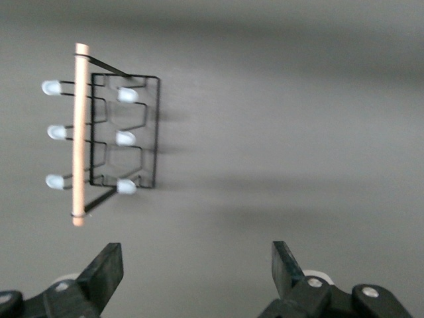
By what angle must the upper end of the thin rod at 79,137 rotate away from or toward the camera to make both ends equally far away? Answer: Turn it away from the camera by 6°.
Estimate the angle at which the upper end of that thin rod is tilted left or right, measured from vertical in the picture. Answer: Right by 1°.
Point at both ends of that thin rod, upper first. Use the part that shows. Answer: 81,43 and 78,226
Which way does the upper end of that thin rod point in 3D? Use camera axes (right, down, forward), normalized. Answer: [0.09, -0.99, -0.14]
